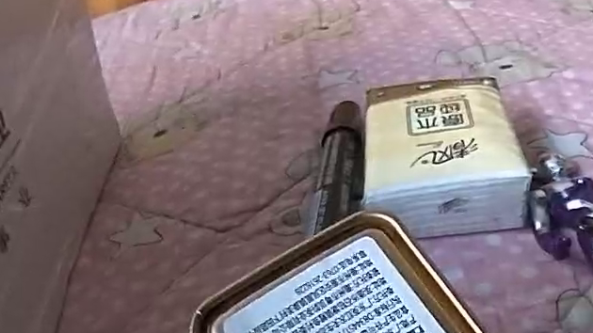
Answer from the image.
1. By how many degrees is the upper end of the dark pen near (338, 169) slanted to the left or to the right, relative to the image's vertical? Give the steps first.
Ends: upper (352, 101); lower (327, 236)
Result: 11° right
